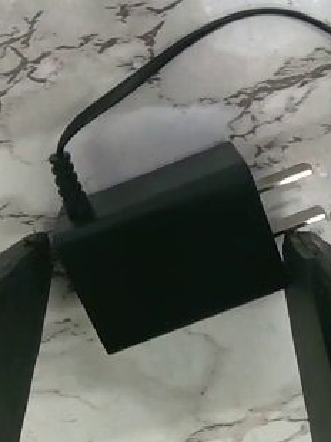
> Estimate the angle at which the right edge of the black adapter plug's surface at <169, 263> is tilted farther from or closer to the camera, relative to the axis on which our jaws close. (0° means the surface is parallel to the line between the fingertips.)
5° farther.
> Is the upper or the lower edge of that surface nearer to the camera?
Upper.
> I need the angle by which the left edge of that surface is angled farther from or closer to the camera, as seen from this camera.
3° closer.
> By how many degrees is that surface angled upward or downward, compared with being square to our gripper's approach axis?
32° up.
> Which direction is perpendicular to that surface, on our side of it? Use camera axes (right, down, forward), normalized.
[0.04, 0.37, -0.93]
